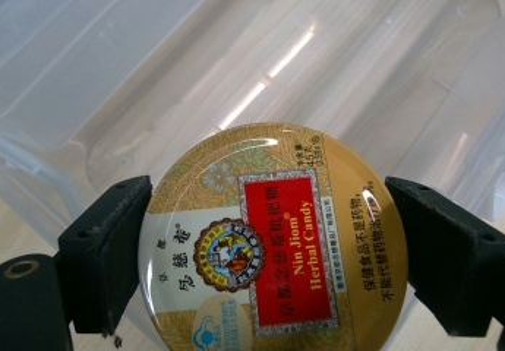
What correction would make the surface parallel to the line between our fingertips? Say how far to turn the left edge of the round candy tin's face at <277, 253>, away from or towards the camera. 0°
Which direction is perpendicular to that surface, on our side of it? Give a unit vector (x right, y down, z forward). [0.05, -0.18, -0.98]
